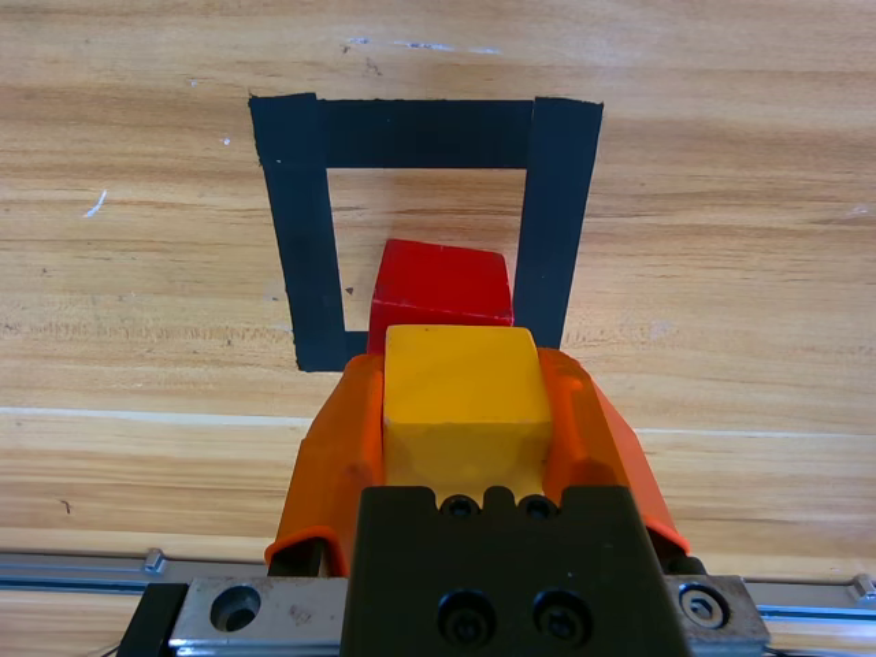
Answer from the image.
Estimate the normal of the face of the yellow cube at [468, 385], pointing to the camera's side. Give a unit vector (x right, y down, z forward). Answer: (0.04, -0.73, -0.68)
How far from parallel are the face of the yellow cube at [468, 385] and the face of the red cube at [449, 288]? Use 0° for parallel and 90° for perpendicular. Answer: 11 degrees
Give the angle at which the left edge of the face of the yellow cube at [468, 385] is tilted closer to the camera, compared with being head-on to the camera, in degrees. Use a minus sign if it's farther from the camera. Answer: 6
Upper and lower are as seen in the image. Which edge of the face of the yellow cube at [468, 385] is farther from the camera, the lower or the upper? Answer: upper
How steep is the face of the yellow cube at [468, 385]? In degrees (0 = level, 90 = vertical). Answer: 82 degrees
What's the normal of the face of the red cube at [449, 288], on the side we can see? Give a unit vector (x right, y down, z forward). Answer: (0.14, -0.82, -0.55)
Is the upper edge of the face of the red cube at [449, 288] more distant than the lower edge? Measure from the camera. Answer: yes
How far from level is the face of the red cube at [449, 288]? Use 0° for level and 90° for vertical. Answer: 89 degrees
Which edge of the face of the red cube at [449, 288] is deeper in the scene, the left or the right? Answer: right
